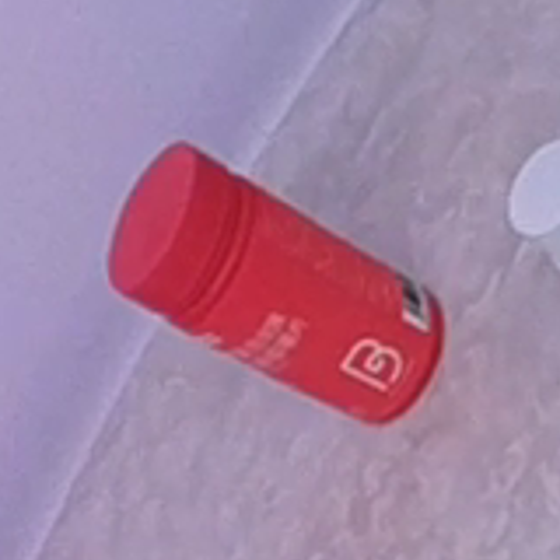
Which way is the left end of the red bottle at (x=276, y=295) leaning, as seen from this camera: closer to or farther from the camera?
closer

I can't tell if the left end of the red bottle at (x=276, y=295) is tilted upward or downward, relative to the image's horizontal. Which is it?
up

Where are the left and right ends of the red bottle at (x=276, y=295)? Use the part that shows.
(x=125, y=205) and (x=430, y=377)

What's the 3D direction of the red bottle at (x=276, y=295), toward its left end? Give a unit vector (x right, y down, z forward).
x=-0.80, y=-0.42, z=-0.42

